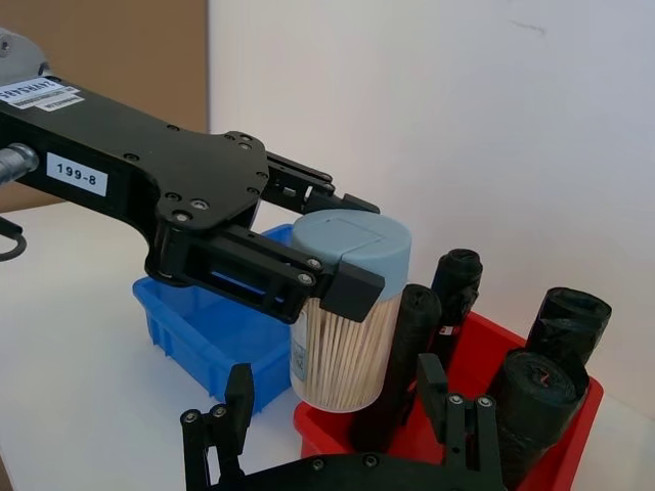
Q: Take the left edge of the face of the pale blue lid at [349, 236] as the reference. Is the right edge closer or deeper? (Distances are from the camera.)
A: Deeper
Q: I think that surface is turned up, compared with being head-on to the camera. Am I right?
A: Yes
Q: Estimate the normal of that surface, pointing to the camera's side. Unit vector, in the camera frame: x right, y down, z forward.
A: x=0.08, y=-0.88, z=-0.46
